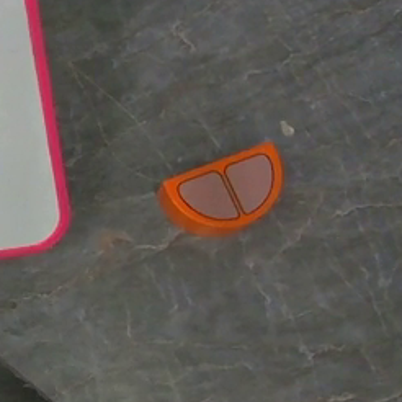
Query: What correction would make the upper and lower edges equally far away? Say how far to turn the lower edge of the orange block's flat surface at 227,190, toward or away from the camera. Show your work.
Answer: Normal (right, down, forward): x=0.17, y=-0.22, z=-0.96
Result: turn it away from the camera by 14°
